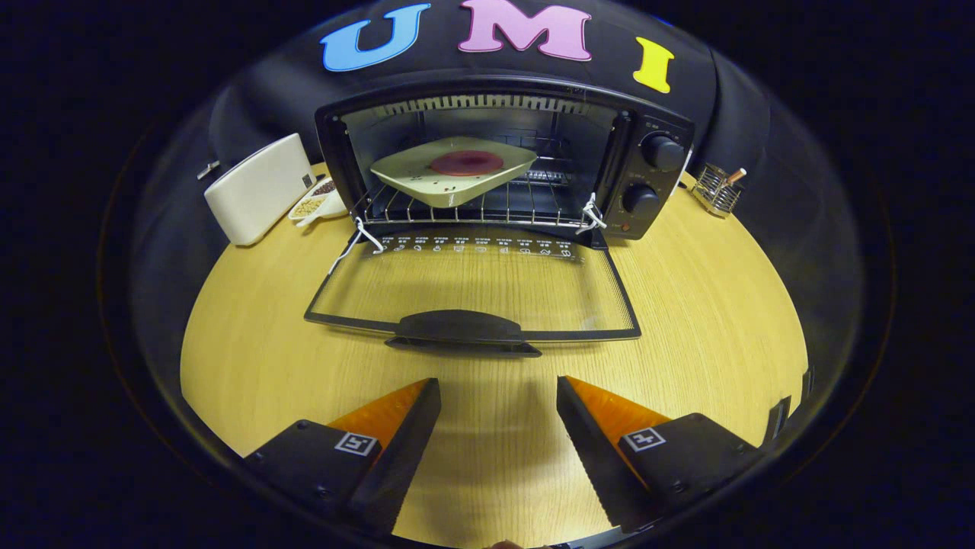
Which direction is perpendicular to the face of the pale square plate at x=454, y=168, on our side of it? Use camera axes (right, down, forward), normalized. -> (0.05, -0.55, -0.83)
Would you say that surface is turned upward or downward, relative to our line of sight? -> Upward.
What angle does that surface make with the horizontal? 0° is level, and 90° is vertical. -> 6°.
